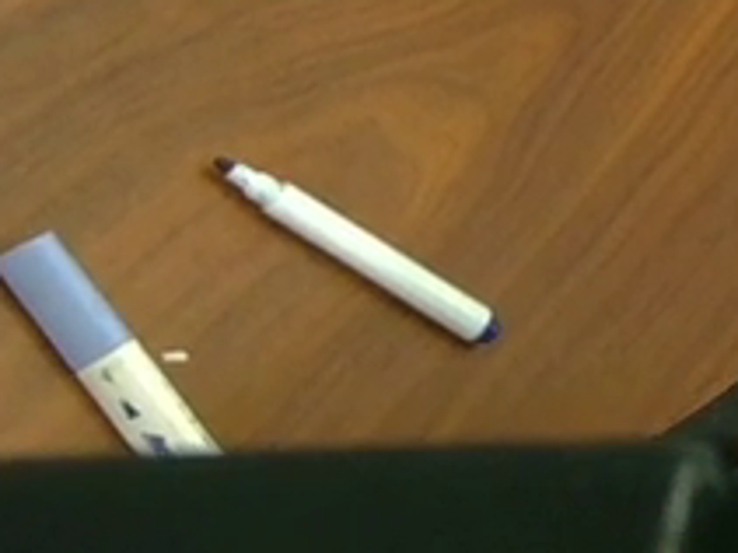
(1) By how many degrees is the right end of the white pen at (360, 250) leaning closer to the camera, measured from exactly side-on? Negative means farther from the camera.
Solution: -16
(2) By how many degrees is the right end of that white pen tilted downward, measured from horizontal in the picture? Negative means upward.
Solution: 32
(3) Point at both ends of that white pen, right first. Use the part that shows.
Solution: (497, 335) and (214, 160)
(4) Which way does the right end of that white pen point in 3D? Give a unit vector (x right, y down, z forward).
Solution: x=0.78, y=0.55, z=0.28
